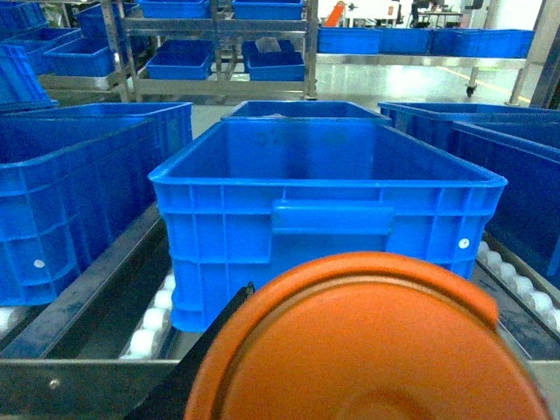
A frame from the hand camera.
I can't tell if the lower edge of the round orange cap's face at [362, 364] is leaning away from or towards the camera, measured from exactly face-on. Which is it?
towards the camera
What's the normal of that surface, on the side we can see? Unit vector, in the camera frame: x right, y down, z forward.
x=-0.05, y=-0.56, z=-0.83
